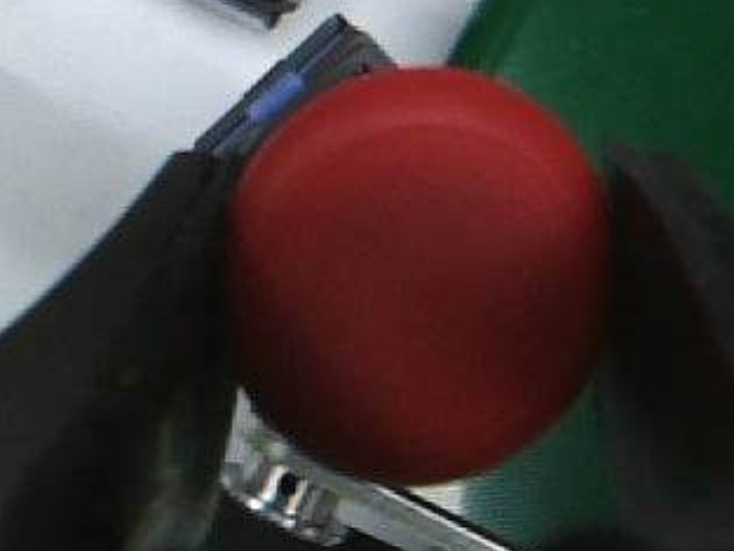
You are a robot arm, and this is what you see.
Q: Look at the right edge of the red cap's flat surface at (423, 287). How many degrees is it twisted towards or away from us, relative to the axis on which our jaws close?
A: away by 3°
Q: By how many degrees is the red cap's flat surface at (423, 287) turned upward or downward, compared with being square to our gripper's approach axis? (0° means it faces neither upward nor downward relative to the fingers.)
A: up by 27°
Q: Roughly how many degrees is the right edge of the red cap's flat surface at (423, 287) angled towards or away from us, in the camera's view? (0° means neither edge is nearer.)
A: away by 6°
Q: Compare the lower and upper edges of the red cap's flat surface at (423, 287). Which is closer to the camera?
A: upper
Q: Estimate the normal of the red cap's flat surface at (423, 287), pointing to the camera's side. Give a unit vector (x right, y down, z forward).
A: (0.05, 0.15, -0.99)
